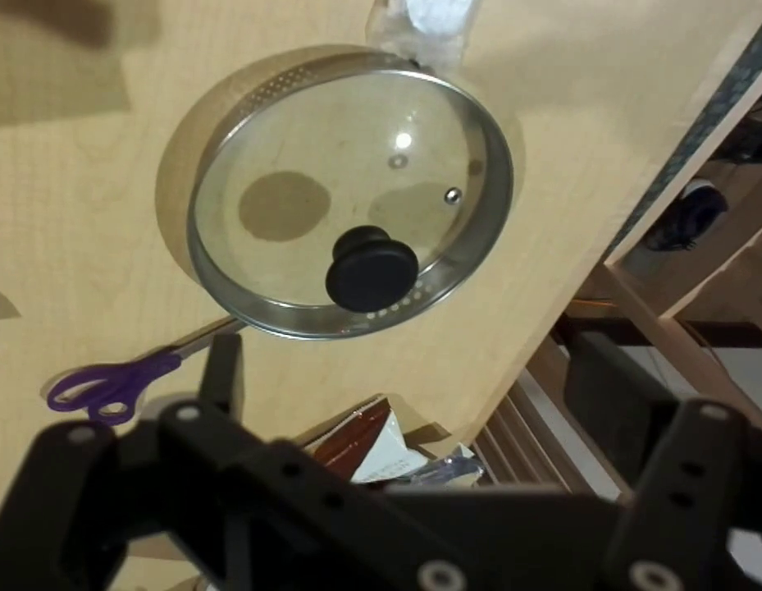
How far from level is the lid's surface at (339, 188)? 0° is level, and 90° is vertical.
1 deg.
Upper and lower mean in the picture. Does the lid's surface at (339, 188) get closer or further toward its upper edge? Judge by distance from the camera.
Closer.
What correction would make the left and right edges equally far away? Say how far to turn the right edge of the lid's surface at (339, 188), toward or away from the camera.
Turn it 15 deg toward the camera.
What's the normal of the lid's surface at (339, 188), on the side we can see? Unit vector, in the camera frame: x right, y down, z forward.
x=0.26, y=0.70, z=-0.67
